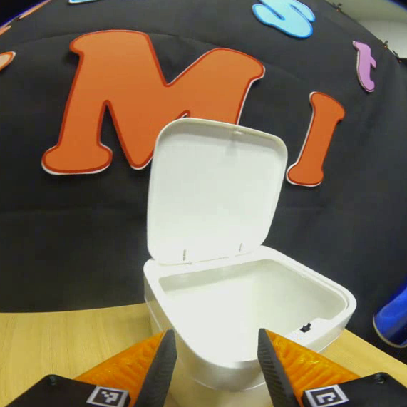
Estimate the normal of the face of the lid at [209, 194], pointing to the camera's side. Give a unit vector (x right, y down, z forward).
(0.40, 0.28, -0.88)
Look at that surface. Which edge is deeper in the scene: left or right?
the right edge
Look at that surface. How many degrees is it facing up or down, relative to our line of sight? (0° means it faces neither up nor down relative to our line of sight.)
15° down
